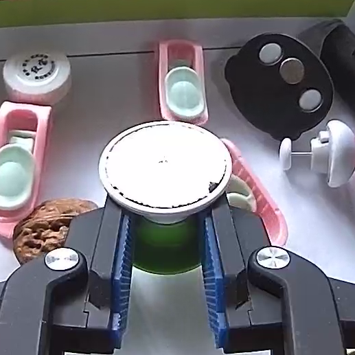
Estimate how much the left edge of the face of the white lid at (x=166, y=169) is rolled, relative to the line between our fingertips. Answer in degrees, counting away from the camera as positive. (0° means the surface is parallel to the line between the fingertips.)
0
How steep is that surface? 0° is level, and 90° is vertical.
13°.
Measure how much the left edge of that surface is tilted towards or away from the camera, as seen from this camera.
Towards the camera by 1°.
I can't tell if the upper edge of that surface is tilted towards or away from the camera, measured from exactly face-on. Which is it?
Away from the camera.
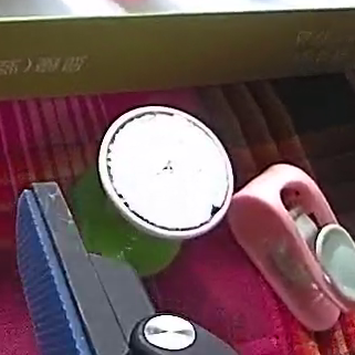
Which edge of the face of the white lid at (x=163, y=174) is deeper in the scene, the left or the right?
The right edge.
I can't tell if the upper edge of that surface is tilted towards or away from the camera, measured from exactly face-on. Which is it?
Away from the camera.
